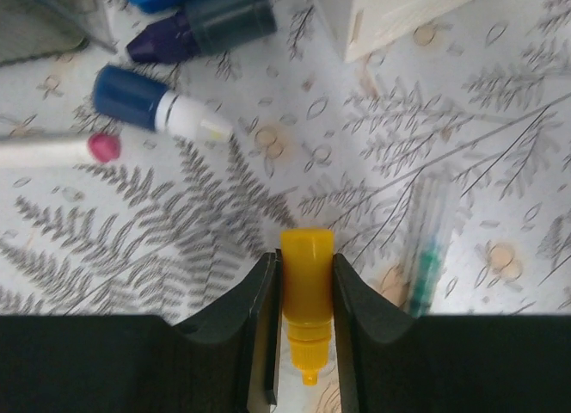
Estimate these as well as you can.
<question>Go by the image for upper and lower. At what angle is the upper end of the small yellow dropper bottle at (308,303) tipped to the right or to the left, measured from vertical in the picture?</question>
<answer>2° left.</answer>
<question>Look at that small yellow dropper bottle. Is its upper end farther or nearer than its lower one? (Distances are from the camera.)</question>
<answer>Nearer.</answer>
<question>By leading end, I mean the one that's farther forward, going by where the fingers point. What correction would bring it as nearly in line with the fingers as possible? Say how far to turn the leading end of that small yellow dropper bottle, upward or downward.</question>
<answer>Turn it 45° down.</answer>
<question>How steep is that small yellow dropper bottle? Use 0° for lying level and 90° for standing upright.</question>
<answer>4°.</answer>
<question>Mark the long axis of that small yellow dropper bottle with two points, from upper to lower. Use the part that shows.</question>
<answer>(305,228) and (312,385)</answer>
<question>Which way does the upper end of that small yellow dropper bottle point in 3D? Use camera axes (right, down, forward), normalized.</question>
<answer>x=-0.05, y=-1.00, z=-0.08</answer>
